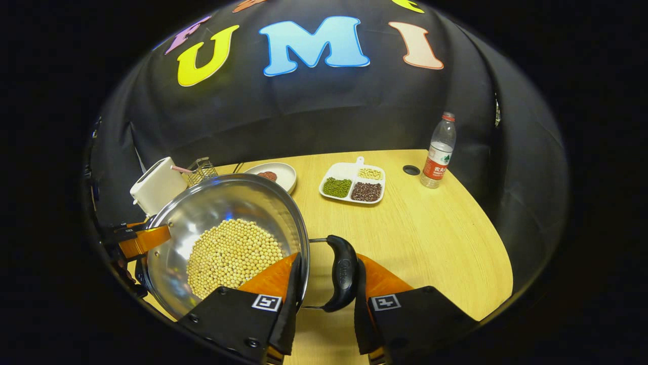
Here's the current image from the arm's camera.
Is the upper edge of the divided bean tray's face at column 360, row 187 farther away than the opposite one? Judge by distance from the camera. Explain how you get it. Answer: Normal (right, down, forward): [-0.13, -0.75, -0.65]
Result: yes
